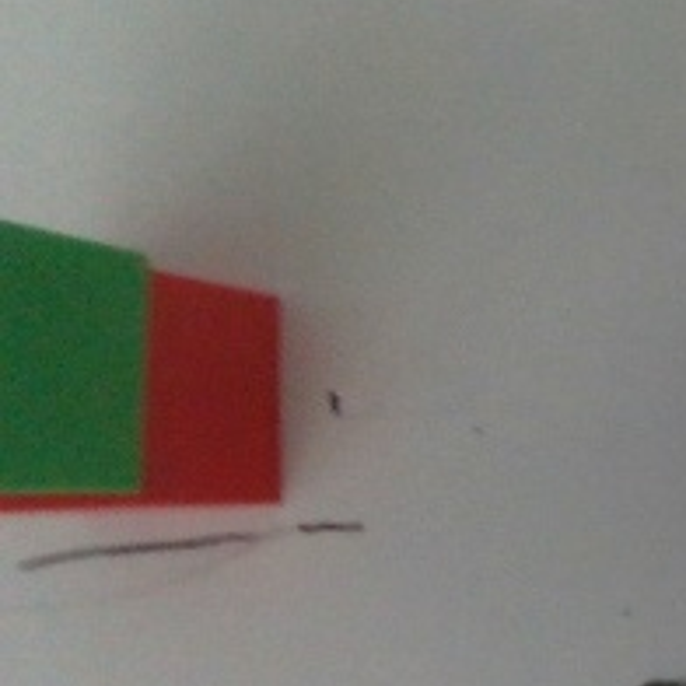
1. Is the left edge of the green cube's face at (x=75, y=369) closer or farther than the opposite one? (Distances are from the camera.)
Closer.
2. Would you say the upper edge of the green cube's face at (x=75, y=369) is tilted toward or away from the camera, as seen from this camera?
Away from the camera.
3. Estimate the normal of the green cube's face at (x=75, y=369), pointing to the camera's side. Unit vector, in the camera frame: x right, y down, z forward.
[0.85, -0.13, -0.51]
